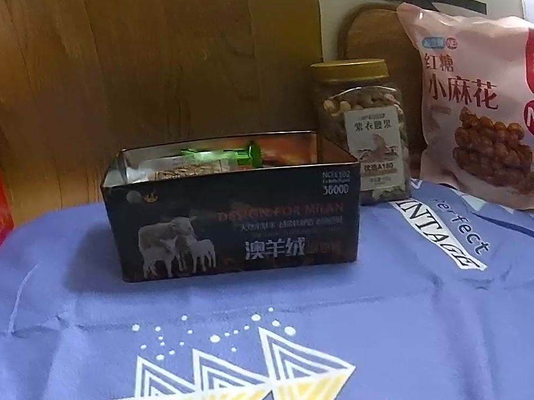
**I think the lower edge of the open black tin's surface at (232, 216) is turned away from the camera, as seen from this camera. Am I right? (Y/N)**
Y

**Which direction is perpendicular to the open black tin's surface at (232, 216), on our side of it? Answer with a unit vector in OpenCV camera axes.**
x=0.20, y=0.34, z=-0.92

